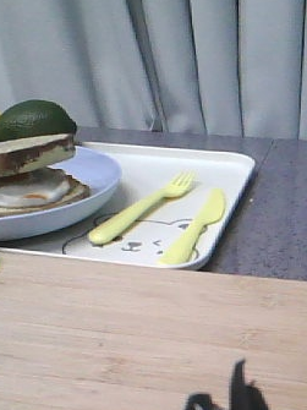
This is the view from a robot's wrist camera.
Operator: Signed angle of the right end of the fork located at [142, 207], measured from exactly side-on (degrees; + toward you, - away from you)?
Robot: -49
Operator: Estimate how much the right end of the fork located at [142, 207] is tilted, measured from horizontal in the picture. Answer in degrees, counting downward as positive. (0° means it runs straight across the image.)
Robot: -33
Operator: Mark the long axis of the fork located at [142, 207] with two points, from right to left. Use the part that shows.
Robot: [194, 174] and [90, 241]
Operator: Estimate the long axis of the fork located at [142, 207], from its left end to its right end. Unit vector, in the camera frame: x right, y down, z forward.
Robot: (0.54, -0.36, 0.76)
